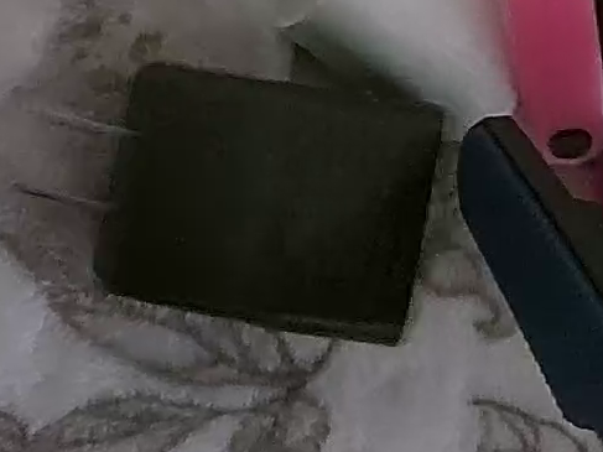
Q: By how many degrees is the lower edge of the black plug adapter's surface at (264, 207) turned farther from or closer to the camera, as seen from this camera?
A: Farther by 6 deg.
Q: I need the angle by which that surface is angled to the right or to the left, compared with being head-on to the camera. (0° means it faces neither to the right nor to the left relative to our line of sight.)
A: Right by 13 deg.
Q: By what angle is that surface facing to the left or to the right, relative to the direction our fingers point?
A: Right by 7 deg.
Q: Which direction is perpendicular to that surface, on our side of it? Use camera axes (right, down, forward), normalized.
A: x=0.28, y=0.13, z=-0.95
